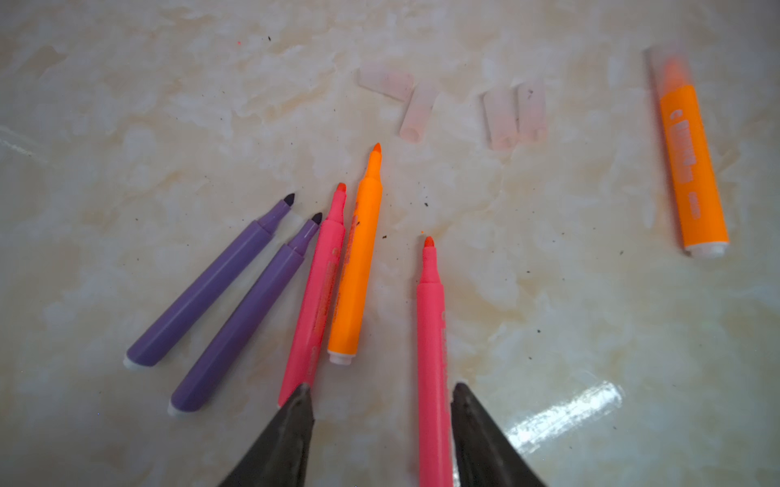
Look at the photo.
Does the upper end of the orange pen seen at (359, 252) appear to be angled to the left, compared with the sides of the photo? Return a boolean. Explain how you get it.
Ends: upper (379, 143); lower (338, 364)
Result: false

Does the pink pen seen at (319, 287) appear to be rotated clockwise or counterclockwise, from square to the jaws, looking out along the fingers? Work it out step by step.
Ends: upper (343, 184); lower (292, 408)
Axis, lower to upper (right, down, forward): (0.17, -0.95, 0.27)
Fingers: (-0.05, -0.45, 0.89)
Result: clockwise

